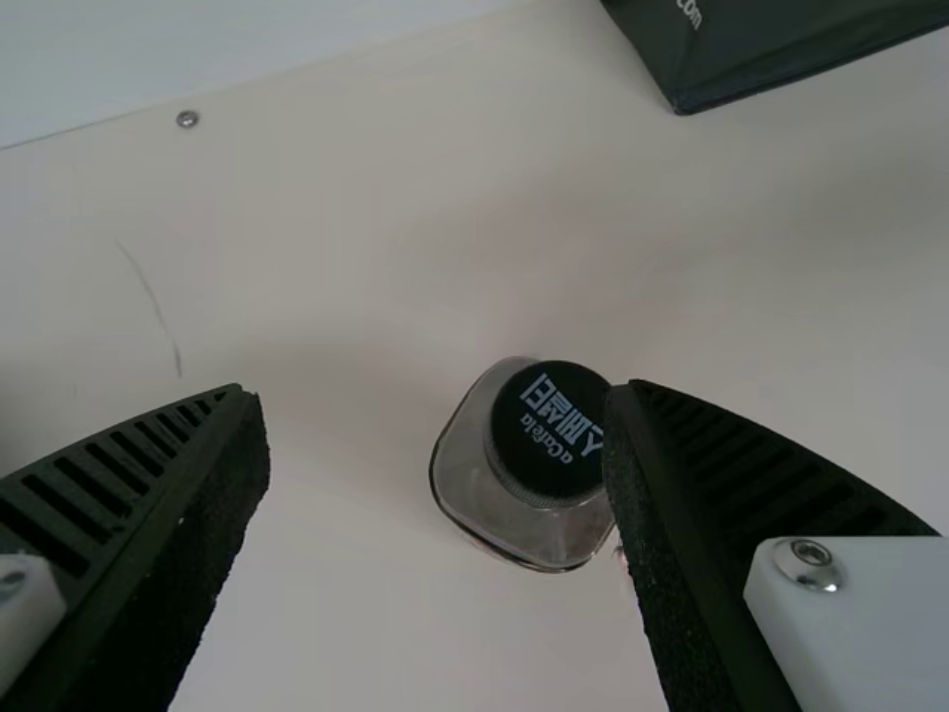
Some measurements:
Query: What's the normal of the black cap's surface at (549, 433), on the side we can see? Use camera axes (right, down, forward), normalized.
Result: (0.04, -0.32, -0.95)
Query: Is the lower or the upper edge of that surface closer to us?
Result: The lower edge.
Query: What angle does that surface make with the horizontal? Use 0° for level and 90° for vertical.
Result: 1°.
